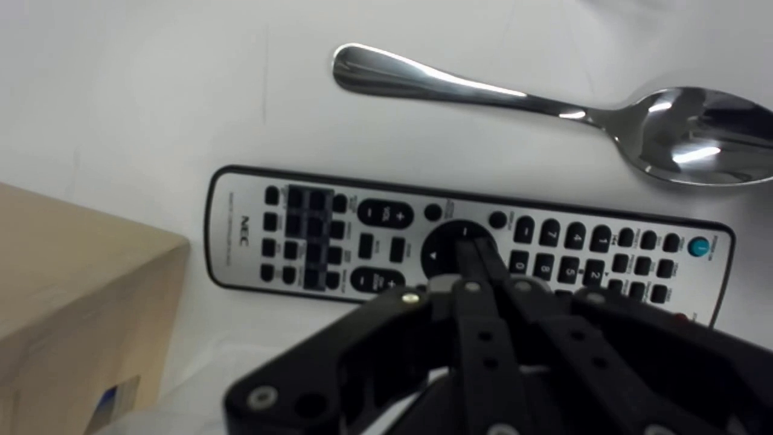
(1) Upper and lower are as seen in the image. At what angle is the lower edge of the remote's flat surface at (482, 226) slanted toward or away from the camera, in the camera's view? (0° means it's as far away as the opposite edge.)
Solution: 12° away from the camera
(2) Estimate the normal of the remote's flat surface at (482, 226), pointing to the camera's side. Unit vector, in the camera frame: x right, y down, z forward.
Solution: x=-0.02, y=0.18, z=-0.98
